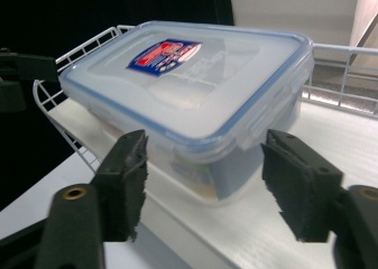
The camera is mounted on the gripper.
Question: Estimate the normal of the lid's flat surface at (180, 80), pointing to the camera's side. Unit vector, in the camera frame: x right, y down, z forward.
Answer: x=-0.24, y=-0.71, z=-0.67

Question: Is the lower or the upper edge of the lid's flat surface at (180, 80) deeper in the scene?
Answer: upper

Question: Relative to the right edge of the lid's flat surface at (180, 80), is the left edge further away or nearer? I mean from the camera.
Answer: further away

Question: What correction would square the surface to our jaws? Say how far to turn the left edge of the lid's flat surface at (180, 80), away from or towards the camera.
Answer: turn it 15° towards the camera

